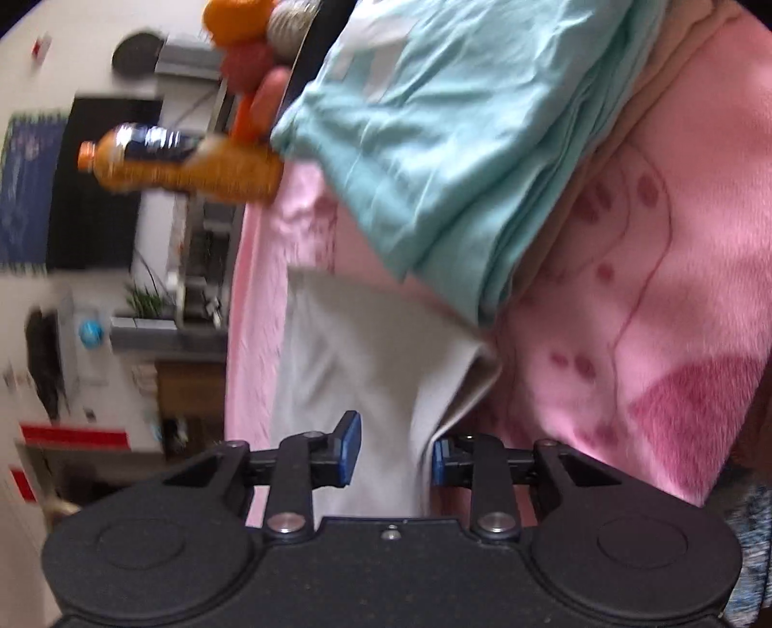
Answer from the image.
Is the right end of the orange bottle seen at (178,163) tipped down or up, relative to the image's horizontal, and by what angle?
8° down
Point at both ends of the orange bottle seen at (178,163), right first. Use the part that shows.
(280,182) and (79,153)
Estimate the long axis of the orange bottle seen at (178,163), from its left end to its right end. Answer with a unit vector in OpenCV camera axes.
[0.84, 0.11, 0.52]
